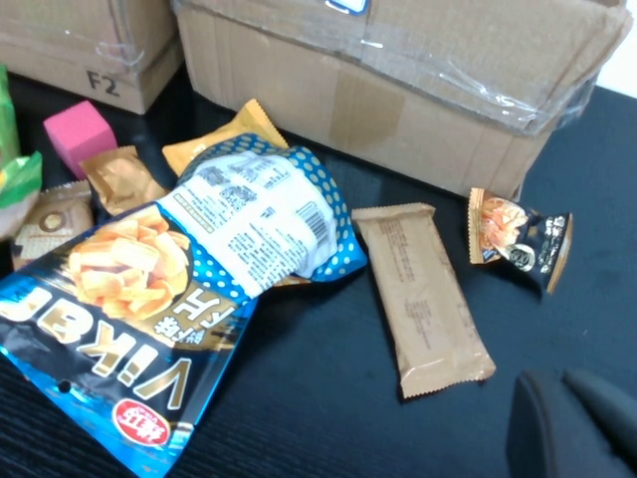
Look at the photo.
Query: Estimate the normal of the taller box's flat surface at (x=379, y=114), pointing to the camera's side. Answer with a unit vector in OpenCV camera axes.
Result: [-0.41, 0.81, -0.42]
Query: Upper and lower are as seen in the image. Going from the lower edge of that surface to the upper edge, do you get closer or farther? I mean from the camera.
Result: closer
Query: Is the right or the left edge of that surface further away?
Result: the left edge
